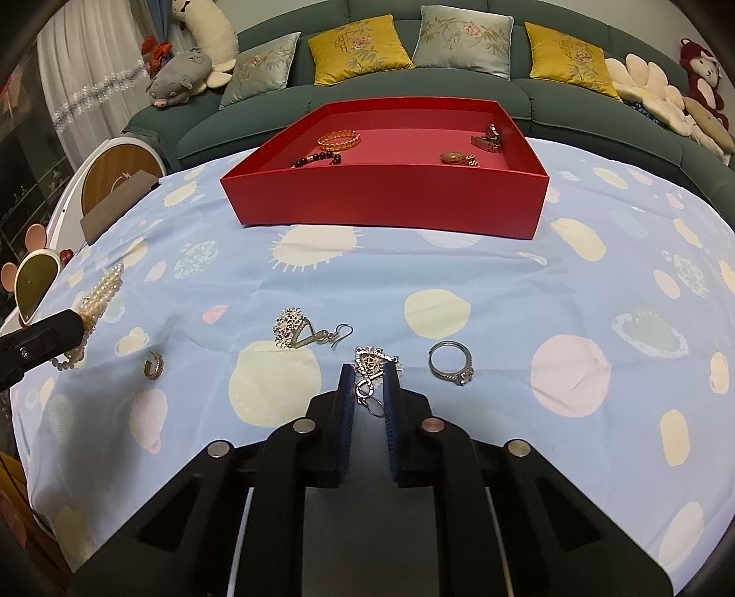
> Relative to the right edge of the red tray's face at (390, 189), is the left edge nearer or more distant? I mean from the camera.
more distant
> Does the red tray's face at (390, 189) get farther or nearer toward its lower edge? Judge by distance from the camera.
farther
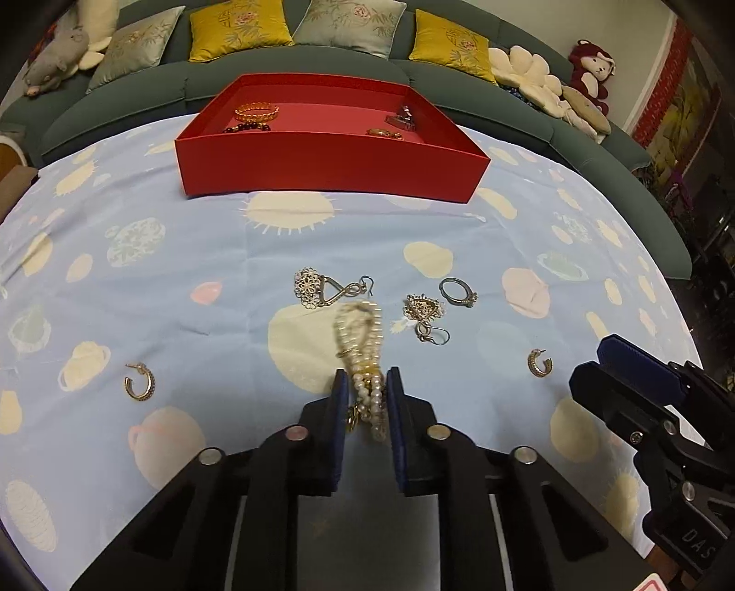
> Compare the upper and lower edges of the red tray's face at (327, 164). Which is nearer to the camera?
the upper edge
